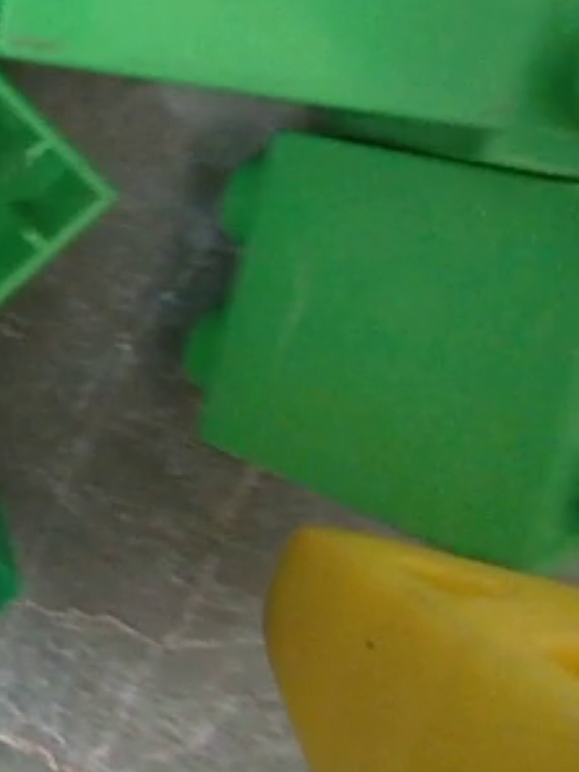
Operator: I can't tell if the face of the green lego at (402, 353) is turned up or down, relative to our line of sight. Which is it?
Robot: Down
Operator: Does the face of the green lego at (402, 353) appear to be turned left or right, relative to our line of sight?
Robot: Left
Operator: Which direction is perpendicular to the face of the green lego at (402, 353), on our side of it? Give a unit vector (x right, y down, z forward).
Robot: (-0.43, 0.21, -0.88)
